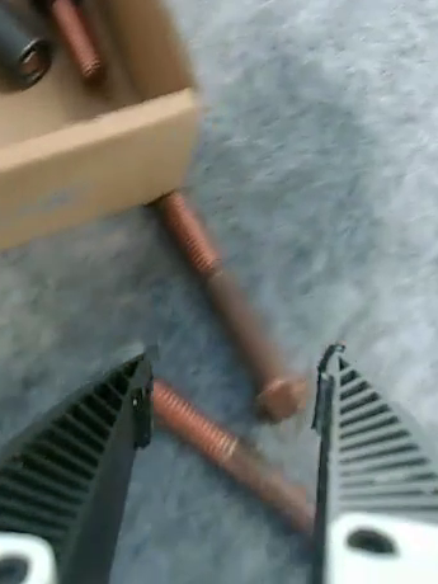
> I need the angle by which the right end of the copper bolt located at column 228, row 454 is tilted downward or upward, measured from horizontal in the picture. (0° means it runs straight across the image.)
down by 37 degrees
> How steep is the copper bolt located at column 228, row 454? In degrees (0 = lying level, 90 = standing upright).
3 degrees
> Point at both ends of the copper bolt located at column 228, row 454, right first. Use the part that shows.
column 319, row 522 and column 146, row 392
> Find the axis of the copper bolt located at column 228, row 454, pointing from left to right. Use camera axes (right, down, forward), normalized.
x=0.80, y=0.59, z=0.04
